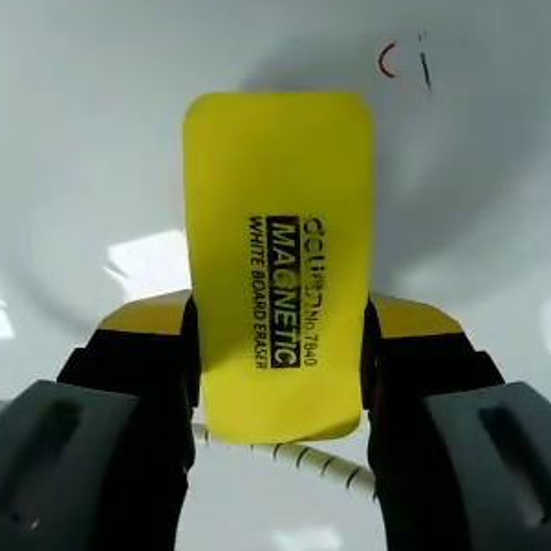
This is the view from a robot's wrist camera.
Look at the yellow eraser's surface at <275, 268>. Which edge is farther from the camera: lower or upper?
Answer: the lower edge
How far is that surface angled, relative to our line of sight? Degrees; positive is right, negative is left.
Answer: 1
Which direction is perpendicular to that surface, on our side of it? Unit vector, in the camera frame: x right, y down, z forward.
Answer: (0.02, 0.32, -0.95)
